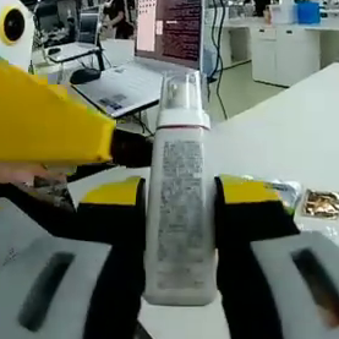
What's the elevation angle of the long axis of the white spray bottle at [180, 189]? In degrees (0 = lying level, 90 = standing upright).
29 deg
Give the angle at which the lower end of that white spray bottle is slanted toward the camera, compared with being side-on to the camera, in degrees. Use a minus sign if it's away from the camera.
25
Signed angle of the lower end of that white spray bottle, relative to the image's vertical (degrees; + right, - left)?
-1
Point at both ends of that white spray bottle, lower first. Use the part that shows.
[178, 305] and [182, 70]
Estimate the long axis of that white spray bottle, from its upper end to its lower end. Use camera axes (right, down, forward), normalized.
(-0.04, 0.91, -0.42)
